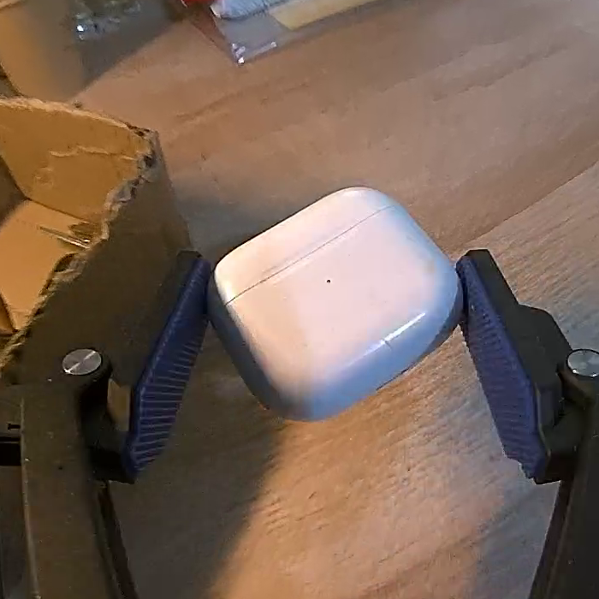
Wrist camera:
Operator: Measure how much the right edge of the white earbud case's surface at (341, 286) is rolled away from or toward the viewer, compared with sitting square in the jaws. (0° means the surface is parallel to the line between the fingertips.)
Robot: 3° toward the viewer
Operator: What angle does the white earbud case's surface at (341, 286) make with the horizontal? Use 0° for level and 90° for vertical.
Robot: 7°
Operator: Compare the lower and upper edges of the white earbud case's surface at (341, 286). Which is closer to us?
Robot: the lower edge
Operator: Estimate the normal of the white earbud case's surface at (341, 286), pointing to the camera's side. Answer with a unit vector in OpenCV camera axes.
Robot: x=-0.10, y=-0.40, z=-0.91
